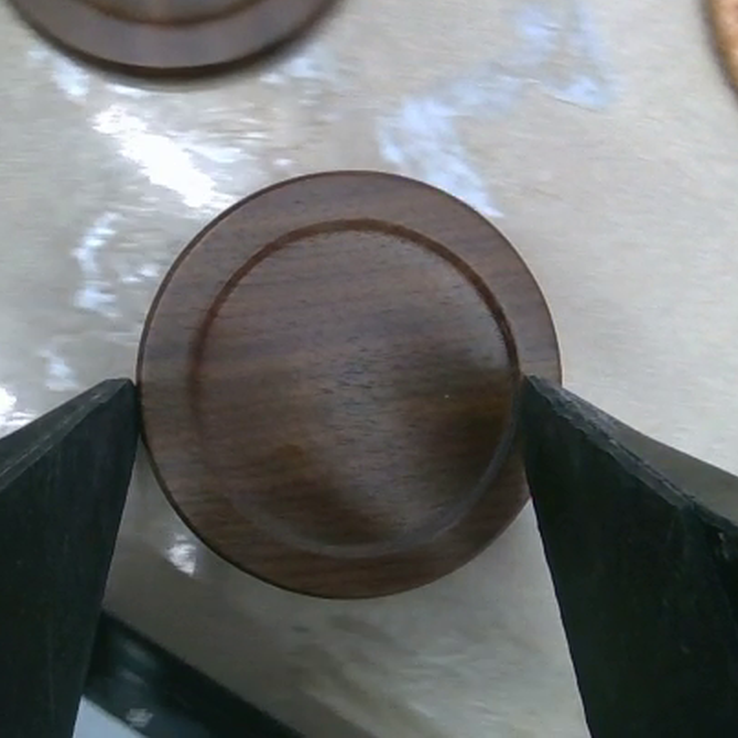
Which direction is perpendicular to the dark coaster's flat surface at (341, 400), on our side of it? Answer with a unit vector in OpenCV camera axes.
x=0.11, y=0.02, z=-0.99

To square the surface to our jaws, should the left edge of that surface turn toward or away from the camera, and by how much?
Turn it away from the camera by 4 deg

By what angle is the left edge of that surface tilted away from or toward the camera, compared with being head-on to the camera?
Toward by 4 deg

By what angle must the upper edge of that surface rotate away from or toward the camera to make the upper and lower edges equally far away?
Turn it away from the camera by 3 deg

